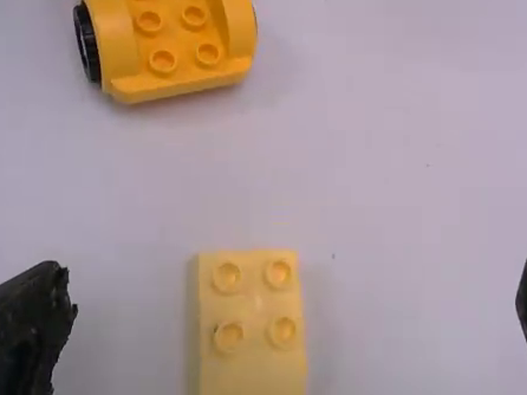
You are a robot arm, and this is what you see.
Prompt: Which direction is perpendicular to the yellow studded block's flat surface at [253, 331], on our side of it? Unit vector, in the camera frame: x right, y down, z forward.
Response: (0.32, -0.30, -0.90)

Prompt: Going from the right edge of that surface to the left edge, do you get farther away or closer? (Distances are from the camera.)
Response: closer

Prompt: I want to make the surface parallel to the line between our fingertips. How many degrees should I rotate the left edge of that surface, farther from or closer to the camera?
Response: turn it 22 deg farther from the camera

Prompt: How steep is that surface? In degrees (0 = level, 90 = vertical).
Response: 3 deg

